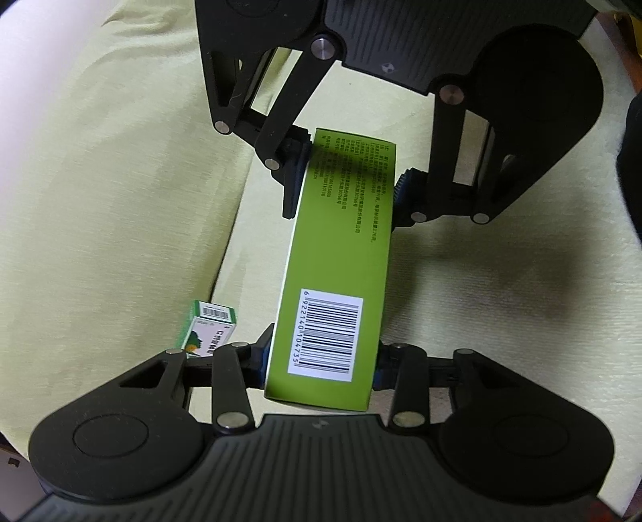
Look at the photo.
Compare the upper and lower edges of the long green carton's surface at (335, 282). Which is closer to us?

lower

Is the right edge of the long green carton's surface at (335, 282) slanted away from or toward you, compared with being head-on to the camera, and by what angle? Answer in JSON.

{"direction": "away", "degrees": 3}

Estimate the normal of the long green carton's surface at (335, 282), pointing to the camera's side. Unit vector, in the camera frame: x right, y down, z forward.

(0.00, -0.25, -0.97)

